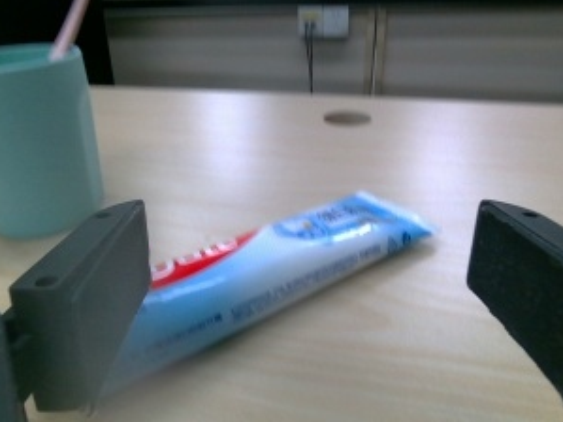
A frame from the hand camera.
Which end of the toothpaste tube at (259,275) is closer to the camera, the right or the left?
The left end.
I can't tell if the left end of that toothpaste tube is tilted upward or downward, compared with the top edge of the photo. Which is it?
Downward.
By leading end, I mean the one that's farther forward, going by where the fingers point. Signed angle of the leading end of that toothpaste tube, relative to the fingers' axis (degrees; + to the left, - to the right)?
-49
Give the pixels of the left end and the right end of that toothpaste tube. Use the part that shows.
(91,361) and (412,195)
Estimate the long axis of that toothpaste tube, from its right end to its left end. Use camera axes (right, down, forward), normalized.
x=-0.74, y=0.31, z=-0.60
